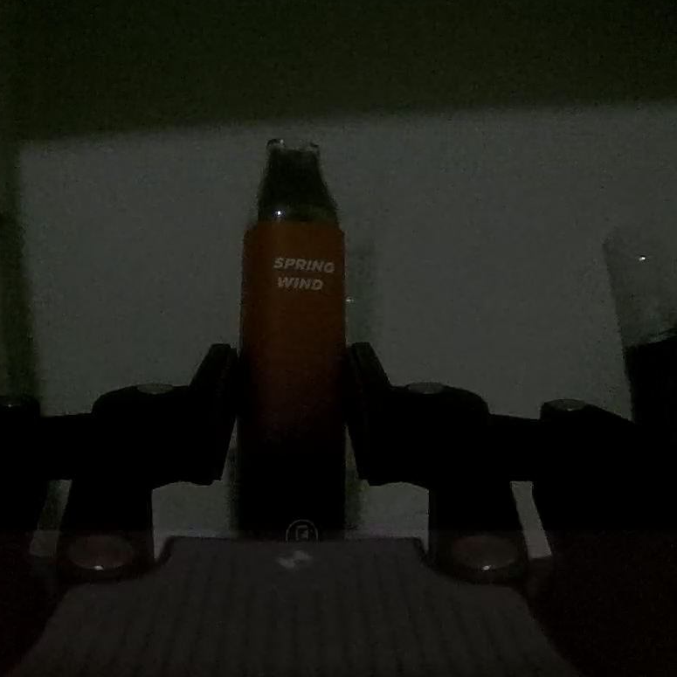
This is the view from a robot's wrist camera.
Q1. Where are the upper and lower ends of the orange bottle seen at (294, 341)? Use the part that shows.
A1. (302, 141) and (285, 540)

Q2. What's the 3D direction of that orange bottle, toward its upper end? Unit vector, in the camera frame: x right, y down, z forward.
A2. x=0.02, y=-0.99, z=0.15

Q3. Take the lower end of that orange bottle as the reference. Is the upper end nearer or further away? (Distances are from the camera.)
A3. further away

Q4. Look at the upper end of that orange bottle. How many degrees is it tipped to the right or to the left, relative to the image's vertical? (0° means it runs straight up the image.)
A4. to the right by 2 deg

